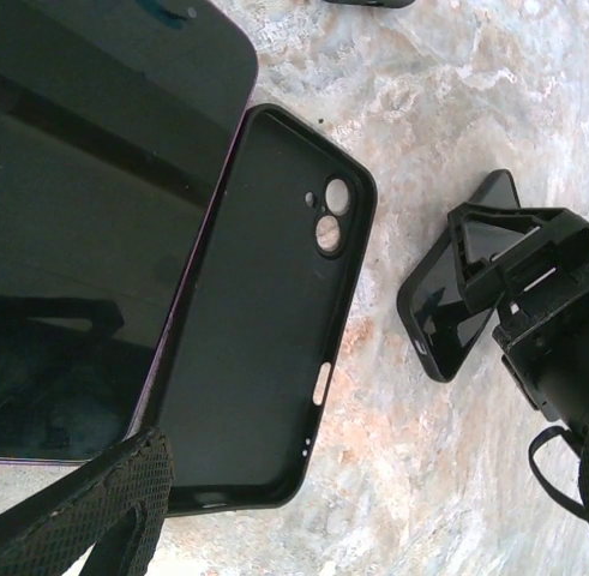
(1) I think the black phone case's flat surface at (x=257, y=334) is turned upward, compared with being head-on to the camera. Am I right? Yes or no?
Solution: No.
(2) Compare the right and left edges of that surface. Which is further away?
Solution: Right.
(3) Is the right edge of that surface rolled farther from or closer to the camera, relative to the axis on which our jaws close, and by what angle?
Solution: 52° farther.
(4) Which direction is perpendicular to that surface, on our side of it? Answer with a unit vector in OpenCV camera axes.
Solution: (0.68, 0.07, -0.73)
